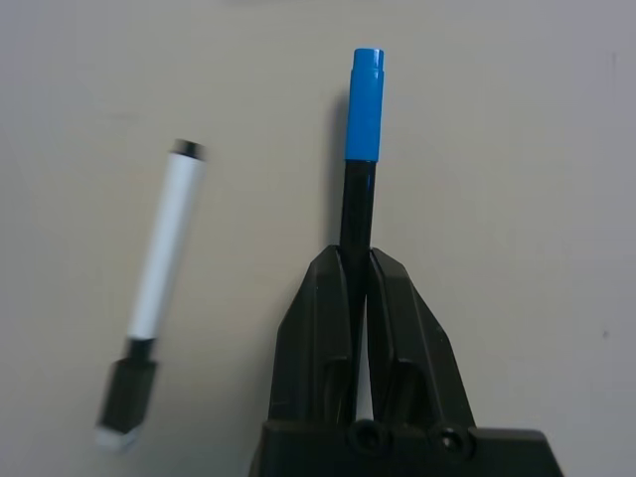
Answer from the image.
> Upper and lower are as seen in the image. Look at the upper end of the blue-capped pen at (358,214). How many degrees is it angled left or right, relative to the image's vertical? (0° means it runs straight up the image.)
Right by 2 deg.
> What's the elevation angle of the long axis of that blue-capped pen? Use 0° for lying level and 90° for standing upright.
1 deg.
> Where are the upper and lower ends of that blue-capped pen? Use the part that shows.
(364,48) and (352,371)
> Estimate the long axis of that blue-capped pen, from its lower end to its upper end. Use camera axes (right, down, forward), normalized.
[0.03, -1.00, -0.02]
